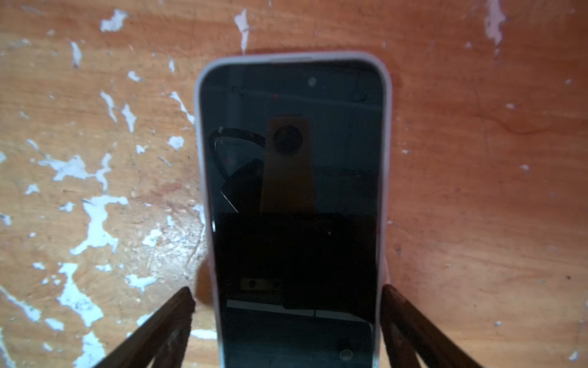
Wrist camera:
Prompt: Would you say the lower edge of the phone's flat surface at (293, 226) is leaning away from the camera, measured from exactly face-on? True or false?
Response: True

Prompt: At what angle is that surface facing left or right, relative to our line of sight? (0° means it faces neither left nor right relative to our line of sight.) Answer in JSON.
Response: {"direction": "right", "degrees": 2}

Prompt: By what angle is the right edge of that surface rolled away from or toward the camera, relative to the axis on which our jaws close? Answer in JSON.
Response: {"direction": "toward", "degrees": 1}

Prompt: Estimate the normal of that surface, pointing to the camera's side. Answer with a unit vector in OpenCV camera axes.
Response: x=0.03, y=0.17, z=-0.99

